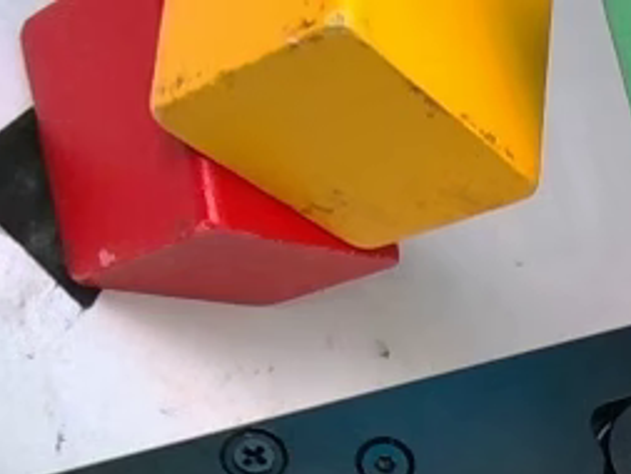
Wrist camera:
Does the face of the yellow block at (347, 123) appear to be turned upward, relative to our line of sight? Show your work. Normal (right, down, forward): (-0.16, 0.87, -0.46)
Result: No.
